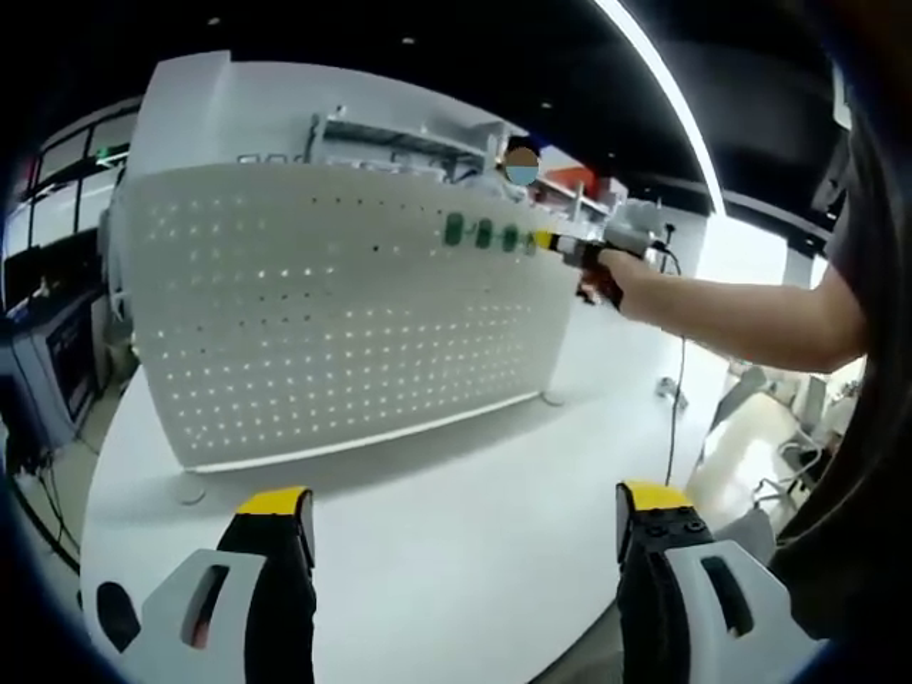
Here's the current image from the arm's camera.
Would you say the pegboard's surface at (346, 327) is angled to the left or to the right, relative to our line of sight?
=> to the right
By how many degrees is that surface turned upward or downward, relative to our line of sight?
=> 21° downward
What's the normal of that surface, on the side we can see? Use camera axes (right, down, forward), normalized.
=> [0.56, 0.39, -0.73]
